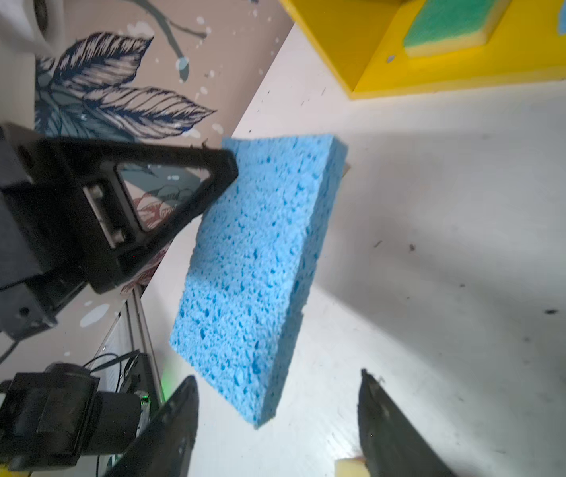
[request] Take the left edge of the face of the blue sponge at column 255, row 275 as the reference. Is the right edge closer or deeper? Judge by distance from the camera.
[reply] closer
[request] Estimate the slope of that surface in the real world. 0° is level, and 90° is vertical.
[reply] 15°
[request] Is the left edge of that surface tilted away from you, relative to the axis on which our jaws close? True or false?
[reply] true
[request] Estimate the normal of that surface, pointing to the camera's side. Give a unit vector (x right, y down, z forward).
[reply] (-0.63, -0.18, -0.76)
